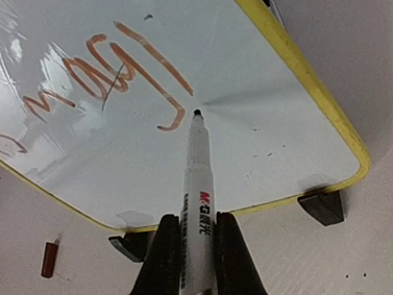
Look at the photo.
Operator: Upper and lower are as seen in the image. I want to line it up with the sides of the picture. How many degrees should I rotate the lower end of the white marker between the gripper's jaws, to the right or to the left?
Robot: turn it 1 degree right
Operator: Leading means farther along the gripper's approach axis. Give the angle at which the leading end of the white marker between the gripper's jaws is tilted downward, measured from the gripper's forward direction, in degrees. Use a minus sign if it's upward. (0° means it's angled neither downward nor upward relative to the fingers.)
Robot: 5
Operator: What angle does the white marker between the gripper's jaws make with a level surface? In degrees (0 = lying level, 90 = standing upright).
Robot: 25 degrees
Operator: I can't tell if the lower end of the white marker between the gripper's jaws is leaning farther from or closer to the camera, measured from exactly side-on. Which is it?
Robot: closer
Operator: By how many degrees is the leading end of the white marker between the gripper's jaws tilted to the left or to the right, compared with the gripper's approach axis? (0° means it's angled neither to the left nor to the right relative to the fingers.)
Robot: 0 degrees
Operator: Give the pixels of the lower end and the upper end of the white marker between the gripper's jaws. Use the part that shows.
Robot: (197, 294) and (199, 109)
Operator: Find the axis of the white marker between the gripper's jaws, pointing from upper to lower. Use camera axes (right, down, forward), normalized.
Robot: [-0.01, 0.61, -0.80]
